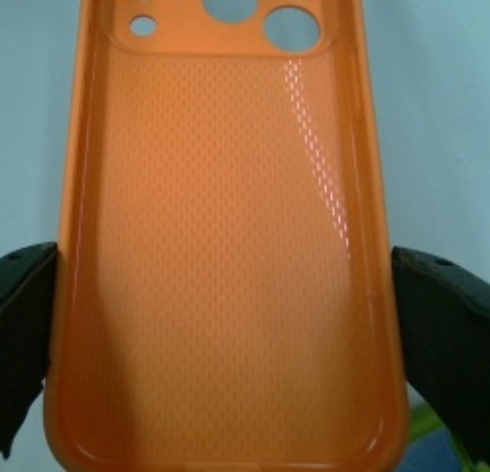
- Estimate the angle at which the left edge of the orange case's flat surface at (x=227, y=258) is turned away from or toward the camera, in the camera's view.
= 6 degrees toward.
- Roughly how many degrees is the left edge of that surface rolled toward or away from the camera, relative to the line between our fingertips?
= 1 degree away.
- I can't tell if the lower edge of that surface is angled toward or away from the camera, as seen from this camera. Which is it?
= Toward.
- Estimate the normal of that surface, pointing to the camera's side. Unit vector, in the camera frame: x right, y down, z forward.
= x=0.14, y=-0.25, z=-0.96
